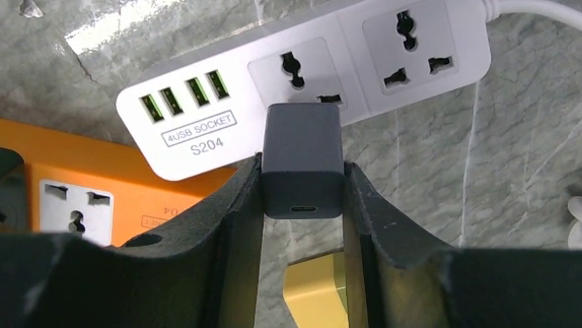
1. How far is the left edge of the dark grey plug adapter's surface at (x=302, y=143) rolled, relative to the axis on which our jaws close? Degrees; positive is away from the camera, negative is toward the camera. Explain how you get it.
Normal (right, down, forward): [-0.05, -0.62, -0.79]
Line between the fingertips: [1.00, 0.02, -0.09]
Result: 0
